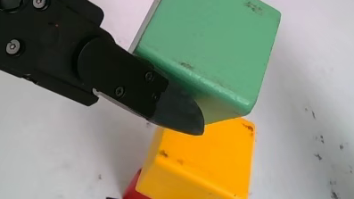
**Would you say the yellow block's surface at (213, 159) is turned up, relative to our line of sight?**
Yep.

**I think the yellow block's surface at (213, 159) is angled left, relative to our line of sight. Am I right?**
Nope.

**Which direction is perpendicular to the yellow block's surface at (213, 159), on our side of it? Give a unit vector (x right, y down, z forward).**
x=0.35, y=-0.44, z=-0.83

